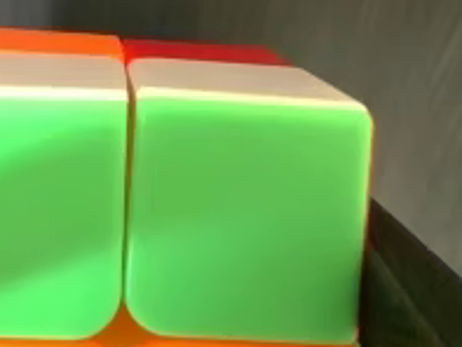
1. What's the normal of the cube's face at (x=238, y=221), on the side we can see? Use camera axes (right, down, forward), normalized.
(0.16, 0.24, -0.96)
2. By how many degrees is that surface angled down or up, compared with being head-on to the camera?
17° down
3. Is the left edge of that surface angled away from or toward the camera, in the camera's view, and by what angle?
10° toward
